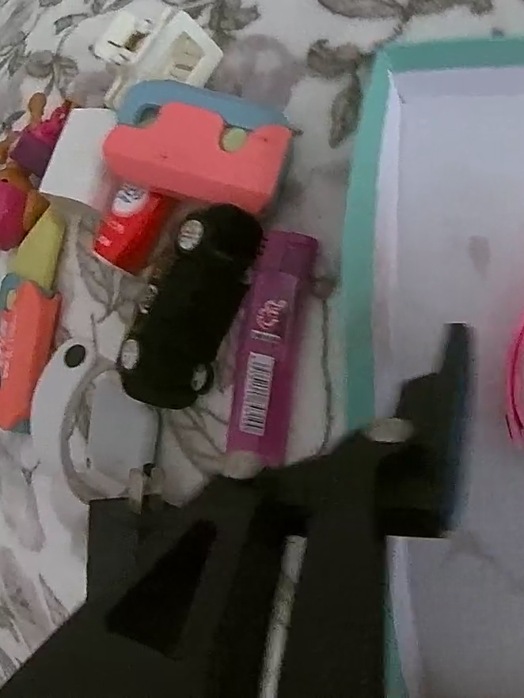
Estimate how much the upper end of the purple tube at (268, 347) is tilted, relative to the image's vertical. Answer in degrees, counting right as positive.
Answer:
9
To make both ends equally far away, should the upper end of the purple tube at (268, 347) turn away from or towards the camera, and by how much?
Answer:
Turn it 1° away from the camera.
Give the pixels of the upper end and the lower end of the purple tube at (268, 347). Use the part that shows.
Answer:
(291, 231) and (253, 464)
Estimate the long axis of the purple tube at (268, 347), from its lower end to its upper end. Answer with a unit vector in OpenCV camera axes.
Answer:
x=0.19, y=-0.98, z=-0.02
